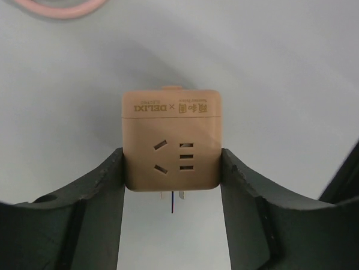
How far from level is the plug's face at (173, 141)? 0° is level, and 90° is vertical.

3°

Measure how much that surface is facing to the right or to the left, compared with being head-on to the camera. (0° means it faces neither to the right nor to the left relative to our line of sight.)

to the right by 1°

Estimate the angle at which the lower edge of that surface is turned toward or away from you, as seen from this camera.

away from me by 8°

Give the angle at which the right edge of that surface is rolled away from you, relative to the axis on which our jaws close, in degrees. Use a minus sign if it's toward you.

3

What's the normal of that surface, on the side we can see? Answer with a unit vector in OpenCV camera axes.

(0.05, 0.11, -0.99)

